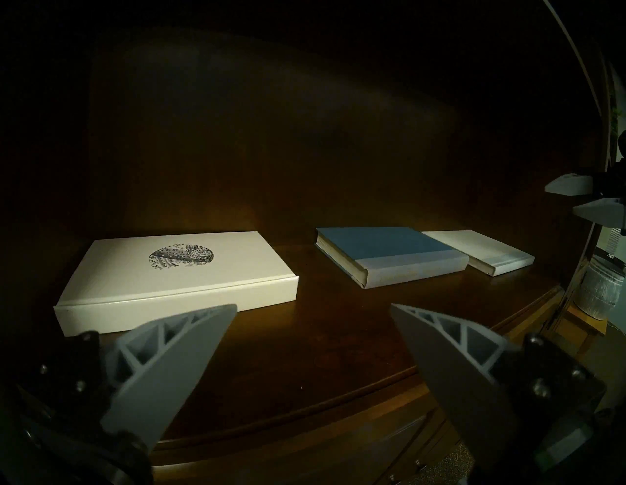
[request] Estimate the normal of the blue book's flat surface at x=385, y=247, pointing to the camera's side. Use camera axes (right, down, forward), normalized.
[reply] (0.13, -0.92, -0.37)
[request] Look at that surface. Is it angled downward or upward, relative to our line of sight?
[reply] up
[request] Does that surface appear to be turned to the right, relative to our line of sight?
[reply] yes
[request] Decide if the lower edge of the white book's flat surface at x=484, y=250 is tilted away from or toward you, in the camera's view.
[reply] toward
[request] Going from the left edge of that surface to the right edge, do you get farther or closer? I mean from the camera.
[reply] farther
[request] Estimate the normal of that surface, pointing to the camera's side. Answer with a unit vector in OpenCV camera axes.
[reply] (0.12, -0.92, -0.36)
